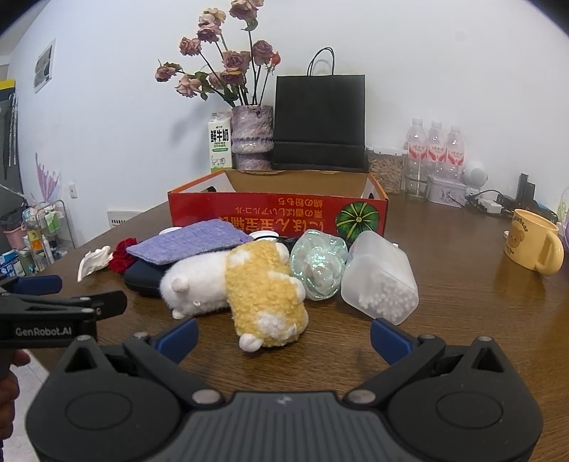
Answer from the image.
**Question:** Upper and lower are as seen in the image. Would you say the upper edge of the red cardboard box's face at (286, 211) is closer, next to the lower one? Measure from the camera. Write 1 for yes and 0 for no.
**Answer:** 1

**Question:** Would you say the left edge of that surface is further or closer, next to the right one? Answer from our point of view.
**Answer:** Further.

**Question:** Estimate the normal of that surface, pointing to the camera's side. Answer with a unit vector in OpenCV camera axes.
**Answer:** x=-0.18, y=0.40, z=-0.90

